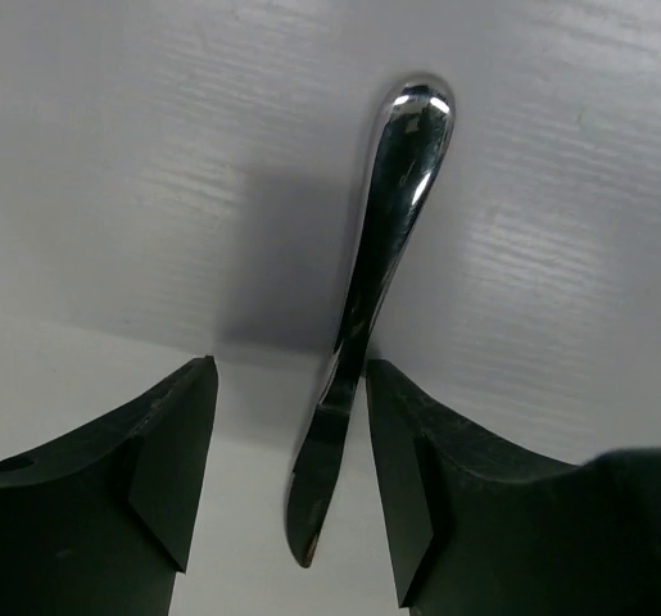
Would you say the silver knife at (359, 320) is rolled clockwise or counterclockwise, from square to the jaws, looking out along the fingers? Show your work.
Ends: upper (428, 75); lower (290, 562)
Axis, lower to upper (right, down, forward): x=0.20, y=-0.83, z=-0.53
Fingers: x=-0.03, y=-0.77, z=0.64
Result: Clockwise
